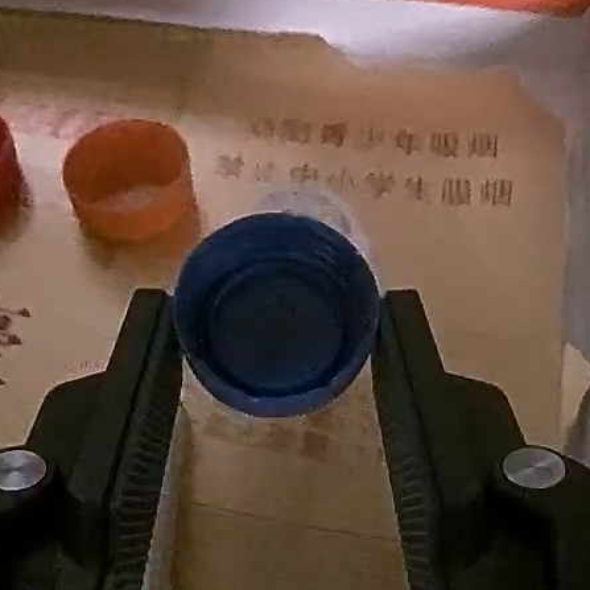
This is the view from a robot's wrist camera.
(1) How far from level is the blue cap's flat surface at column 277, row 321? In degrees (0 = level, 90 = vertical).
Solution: 20 deg
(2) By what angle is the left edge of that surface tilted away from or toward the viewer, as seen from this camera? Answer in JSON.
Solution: {"direction": "away", "degrees": 4}
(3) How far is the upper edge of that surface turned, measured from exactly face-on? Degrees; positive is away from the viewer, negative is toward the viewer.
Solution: 9
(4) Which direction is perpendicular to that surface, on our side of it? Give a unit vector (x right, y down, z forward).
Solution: (-0.05, -0.19, -0.98)
